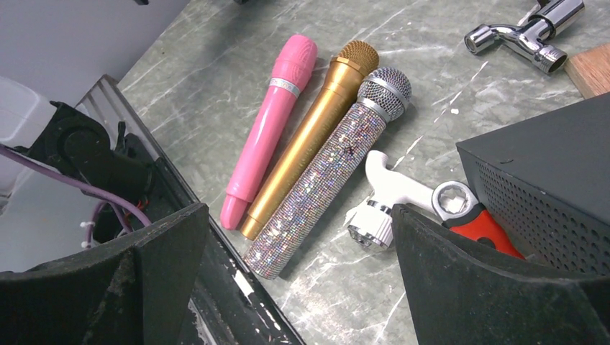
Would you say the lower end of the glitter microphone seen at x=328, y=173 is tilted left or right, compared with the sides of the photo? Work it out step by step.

Ends: lower x=255, y=272; upper x=402, y=73
Result: left

